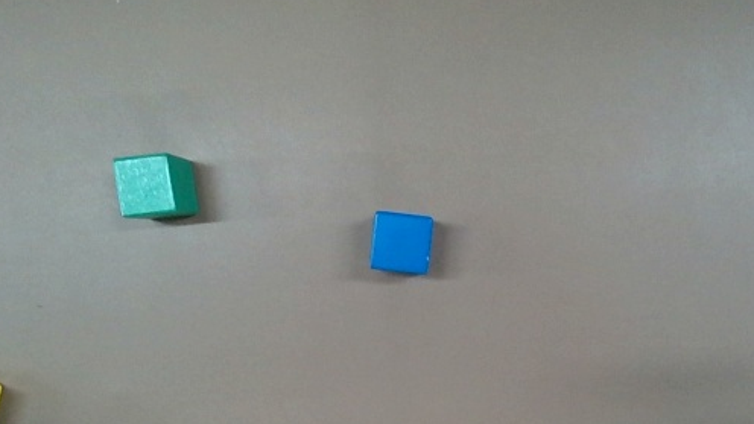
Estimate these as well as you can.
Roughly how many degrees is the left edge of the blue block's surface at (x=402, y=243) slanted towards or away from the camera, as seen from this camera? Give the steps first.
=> Normal (right, down, forward): [-0.11, -0.02, -0.99]
Result: Away from the camera by 4 degrees
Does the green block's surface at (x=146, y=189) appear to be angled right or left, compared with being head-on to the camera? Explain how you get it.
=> Normal (right, down, forward): [-0.08, -0.10, -0.99]
Result: Left
